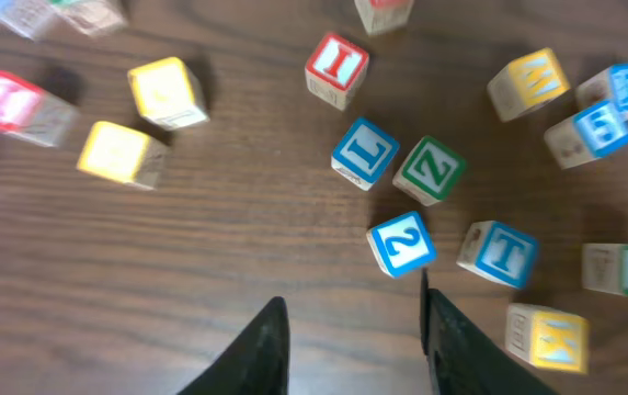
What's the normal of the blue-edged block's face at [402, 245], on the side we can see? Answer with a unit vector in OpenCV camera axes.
(-0.04, -0.14, -0.99)

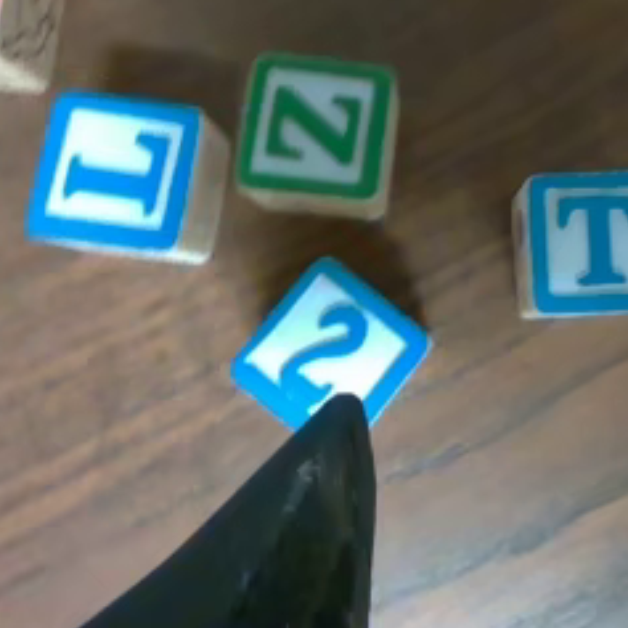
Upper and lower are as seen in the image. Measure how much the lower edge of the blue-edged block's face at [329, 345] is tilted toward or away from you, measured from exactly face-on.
0 deg.

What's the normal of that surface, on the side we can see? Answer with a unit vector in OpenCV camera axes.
(-0.13, -0.04, -0.99)

